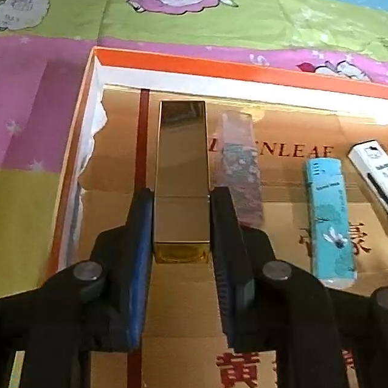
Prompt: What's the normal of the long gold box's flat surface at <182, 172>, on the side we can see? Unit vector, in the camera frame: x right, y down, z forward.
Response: x=0.01, y=-0.50, z=-0.87

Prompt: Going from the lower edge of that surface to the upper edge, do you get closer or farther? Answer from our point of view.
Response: farther

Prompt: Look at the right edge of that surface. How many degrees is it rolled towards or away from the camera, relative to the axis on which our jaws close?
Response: 2 degrees towards

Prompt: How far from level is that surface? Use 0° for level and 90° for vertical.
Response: 10 degrees

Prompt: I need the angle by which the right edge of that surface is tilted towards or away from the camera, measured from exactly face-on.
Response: 1 degree towards

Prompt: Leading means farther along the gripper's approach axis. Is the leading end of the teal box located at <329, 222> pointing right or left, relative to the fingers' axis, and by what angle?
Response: 8 degrees right

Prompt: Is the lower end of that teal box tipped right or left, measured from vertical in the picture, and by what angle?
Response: 5 degrees right

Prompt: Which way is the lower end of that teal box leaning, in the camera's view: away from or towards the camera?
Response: towards

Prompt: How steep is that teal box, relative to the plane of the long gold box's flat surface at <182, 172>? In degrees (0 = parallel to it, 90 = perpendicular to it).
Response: 2 degrees

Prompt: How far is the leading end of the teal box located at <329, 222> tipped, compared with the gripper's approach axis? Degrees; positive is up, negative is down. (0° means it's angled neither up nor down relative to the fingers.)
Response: 29

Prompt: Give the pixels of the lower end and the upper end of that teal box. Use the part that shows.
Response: <334, 288> and <321, 156>

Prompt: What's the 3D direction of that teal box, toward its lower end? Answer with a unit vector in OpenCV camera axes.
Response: x=-0.11, y=0.84, z=-0.52

